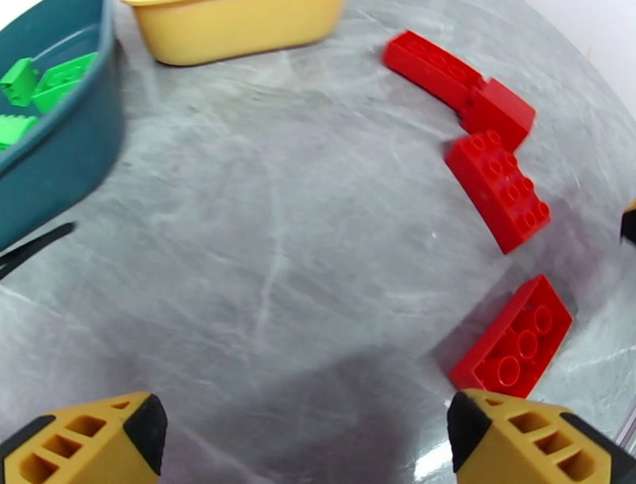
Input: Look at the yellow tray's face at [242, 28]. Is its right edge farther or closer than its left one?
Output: Farther
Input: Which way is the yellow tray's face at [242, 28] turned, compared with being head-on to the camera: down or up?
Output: Down
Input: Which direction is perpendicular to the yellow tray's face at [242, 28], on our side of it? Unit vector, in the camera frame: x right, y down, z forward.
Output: (0.30, 0.93, -0.19)
